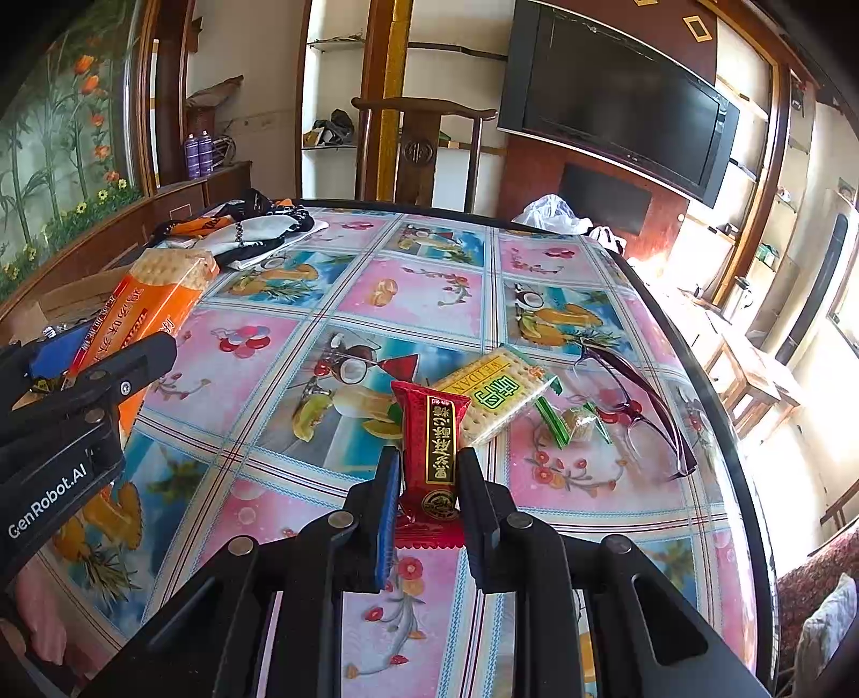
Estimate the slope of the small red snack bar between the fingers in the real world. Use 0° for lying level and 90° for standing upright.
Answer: 11°
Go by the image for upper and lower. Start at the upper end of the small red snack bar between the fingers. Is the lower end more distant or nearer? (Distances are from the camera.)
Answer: nearer
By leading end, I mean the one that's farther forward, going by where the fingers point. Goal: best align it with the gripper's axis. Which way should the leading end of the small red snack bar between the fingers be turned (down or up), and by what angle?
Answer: turn it 39° down
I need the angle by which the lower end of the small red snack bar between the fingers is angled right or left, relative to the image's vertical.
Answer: 2° left
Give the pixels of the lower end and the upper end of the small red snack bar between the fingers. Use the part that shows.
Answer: x=428, y=548 and x=433, y=380
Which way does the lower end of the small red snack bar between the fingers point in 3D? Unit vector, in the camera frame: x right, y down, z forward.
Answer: x=-0.03, y=0.77, z=-0.64
